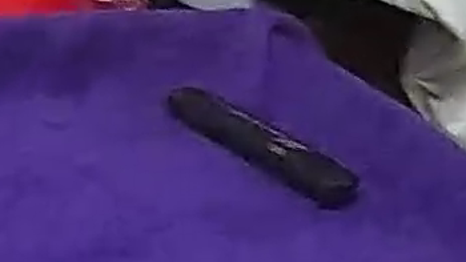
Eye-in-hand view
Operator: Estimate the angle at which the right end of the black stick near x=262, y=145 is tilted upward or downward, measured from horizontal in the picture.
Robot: Down by 30°.
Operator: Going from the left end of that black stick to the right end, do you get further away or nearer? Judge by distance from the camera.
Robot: Nearer.
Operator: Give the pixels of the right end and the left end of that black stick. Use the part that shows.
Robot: x=354, y=201 and x=168, y=95
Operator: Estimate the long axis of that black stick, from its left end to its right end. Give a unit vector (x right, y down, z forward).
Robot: x=0.71, y=0.40, z=-0.58
